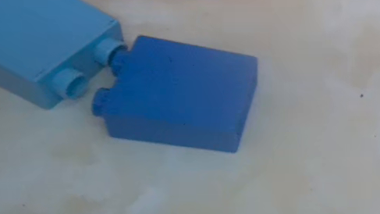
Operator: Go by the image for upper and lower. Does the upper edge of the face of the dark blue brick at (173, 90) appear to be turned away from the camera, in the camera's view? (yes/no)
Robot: Yes
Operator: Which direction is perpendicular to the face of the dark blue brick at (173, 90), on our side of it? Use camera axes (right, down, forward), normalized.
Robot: (-0.08, -0.56, -0.83)
